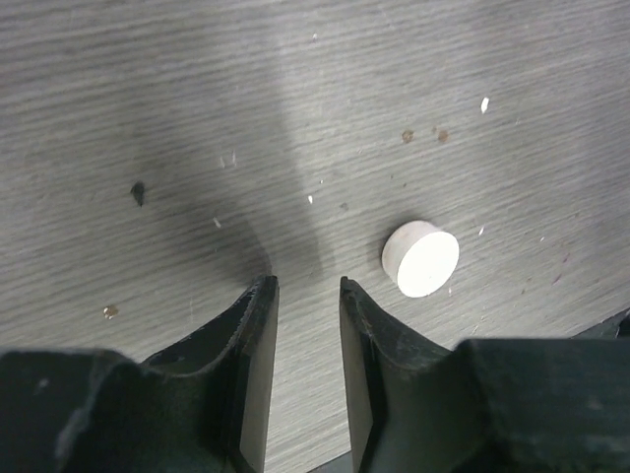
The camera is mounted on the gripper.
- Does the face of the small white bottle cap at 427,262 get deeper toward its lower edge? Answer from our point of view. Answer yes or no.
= yes
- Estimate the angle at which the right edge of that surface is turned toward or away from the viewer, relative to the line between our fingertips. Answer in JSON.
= {"direction": "away", "degrees": 23}
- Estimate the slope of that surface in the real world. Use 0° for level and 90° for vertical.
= 3 degrees
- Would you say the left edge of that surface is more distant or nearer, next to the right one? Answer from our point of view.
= nearer
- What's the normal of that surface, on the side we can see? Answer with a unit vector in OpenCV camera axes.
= [0.40, 0.41, -0.82]
